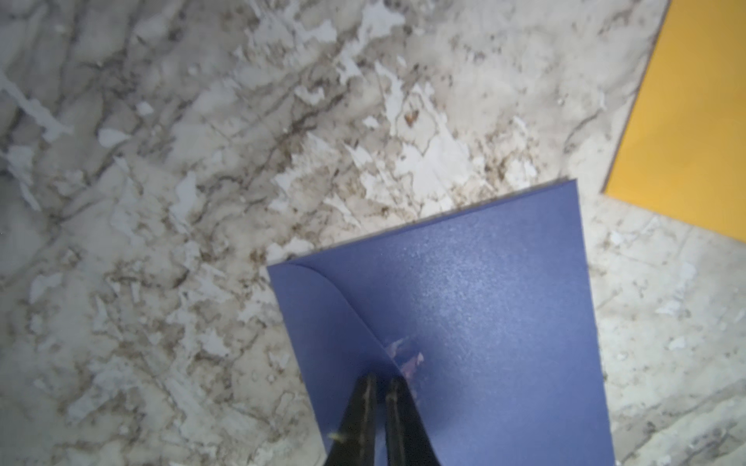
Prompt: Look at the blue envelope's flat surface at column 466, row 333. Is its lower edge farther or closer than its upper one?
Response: farther

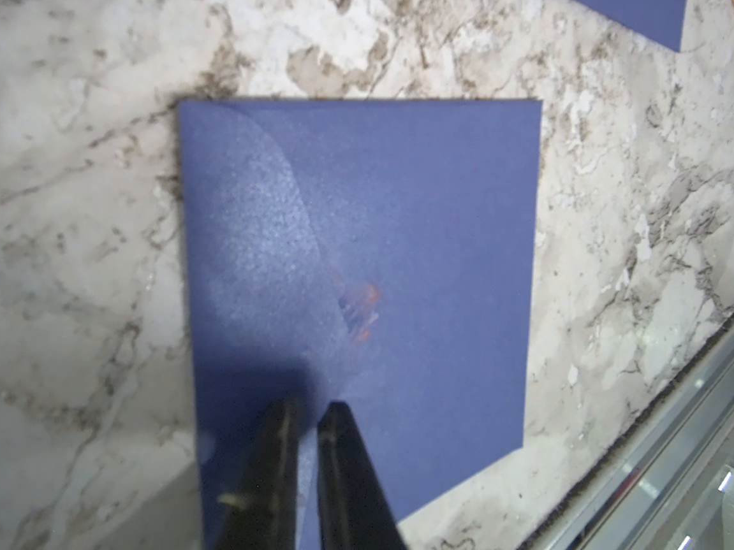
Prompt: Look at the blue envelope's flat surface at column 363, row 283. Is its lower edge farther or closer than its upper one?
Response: farther

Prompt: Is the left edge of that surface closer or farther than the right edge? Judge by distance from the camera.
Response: closer

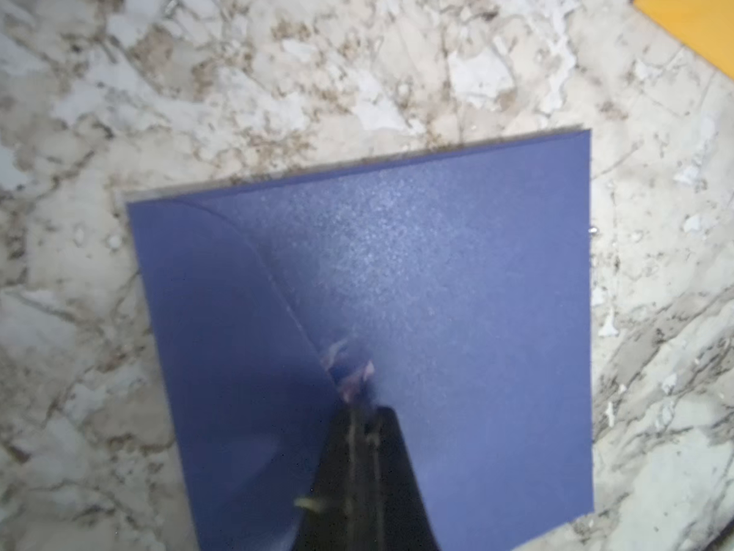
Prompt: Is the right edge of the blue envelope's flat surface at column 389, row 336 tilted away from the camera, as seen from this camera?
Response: yes

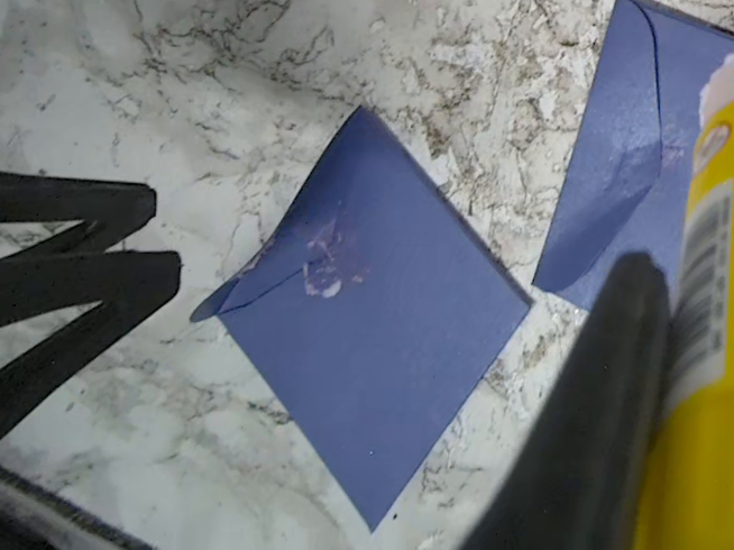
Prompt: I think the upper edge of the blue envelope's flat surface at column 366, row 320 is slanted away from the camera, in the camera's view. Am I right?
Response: no

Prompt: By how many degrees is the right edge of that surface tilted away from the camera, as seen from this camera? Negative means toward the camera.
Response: -42

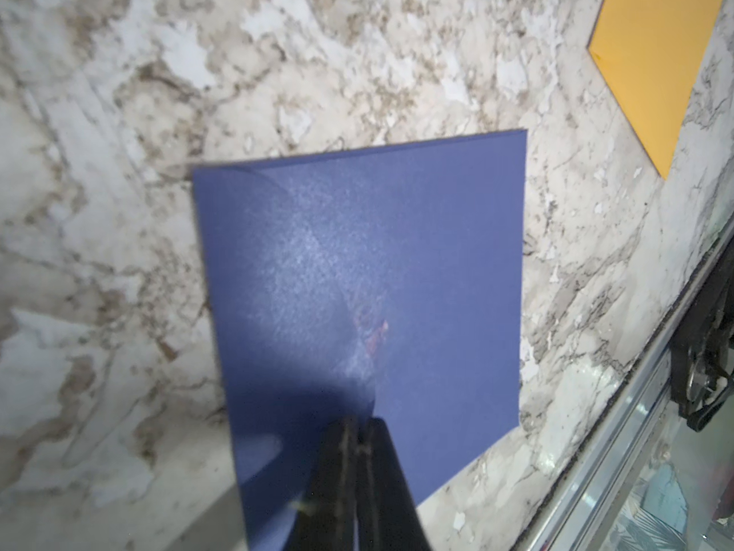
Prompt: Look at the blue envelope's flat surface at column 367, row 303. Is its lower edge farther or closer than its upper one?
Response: farther

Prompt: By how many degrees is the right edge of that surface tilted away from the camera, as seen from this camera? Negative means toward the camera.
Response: 40

